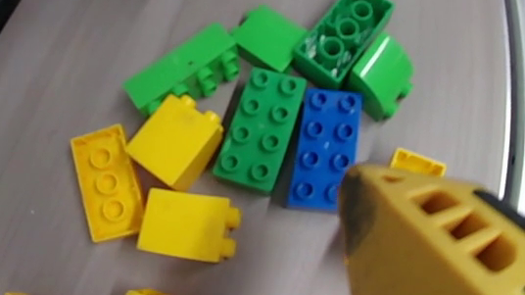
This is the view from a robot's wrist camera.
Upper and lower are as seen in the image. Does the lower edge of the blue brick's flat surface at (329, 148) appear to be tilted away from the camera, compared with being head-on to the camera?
No
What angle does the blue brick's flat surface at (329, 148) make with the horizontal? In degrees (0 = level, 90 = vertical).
1°
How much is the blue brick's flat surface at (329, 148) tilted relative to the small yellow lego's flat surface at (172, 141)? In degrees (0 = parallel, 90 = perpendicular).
1°
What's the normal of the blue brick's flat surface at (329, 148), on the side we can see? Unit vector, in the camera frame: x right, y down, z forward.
(-0.02, -0.26, -0.97)
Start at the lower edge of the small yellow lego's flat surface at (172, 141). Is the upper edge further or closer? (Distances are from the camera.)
Further
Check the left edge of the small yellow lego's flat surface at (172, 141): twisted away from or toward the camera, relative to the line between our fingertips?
Away
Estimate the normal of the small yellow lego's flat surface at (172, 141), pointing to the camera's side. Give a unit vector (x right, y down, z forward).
(-0.01, -0.27, -0.96)
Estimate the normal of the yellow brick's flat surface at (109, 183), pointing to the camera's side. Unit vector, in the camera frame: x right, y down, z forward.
(-0.04, -0.28, -0.96)
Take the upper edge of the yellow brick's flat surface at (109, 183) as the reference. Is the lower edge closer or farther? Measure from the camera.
Closer
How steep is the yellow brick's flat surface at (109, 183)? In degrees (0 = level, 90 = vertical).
2°
